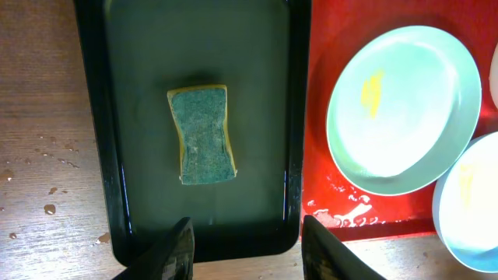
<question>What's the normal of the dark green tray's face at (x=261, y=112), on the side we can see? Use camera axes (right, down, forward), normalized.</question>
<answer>(0.16, 0.23, -0.96)</answer>
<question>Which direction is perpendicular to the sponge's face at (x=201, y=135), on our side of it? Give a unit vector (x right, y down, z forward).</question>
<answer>(0.17, 0.22, -0.96)</answer>
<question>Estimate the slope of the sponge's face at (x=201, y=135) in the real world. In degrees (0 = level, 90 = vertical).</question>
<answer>1°</answer>
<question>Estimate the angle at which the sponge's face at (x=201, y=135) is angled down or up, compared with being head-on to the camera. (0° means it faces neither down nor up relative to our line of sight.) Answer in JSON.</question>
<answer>{"direction": "down", "degrees": 12}</answer>
